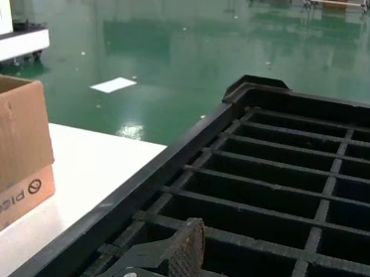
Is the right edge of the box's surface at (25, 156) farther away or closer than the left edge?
Farther away.

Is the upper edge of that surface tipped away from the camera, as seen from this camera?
No.

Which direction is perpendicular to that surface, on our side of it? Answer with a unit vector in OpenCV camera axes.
(0.87, 0.20, -0.44)

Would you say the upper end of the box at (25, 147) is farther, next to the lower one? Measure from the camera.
No.

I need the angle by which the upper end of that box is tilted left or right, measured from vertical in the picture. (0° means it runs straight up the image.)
3 deg left.

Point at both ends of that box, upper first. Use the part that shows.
(21, 74) and (30, 223)

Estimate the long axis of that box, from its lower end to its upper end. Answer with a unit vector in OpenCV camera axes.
(0.00, -0.91, -0.40)

